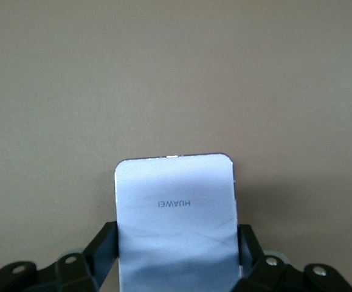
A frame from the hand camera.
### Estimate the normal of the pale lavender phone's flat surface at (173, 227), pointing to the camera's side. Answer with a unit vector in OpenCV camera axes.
[-0.08, -0.12, -0.99]

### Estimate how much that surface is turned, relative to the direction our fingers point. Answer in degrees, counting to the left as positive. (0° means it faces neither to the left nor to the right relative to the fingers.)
0

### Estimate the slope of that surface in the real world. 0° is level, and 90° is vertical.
3 degrees

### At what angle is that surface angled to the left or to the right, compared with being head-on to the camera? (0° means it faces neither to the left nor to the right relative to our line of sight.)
Left by 5 degrees

